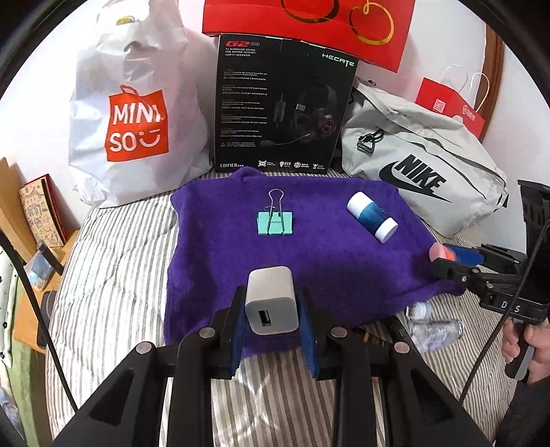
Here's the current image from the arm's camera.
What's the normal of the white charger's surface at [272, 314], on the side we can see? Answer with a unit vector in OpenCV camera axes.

(0.04, 0.36, -0.93)

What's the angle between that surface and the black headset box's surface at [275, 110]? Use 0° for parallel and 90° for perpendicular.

26°

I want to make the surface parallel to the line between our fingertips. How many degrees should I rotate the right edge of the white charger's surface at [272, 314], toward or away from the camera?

Turn it 1° toward the camera

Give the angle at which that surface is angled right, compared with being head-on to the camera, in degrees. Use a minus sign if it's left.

2

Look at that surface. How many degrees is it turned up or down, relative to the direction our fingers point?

10° down

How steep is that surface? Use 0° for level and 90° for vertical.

65°

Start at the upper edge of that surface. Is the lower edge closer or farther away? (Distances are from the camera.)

Farther away

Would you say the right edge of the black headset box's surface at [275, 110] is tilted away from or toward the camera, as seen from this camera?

Away from the camera

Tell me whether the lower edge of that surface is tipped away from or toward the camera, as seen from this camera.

Away from the camera

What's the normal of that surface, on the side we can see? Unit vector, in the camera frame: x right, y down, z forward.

(0.19, 0.70, -0.68)

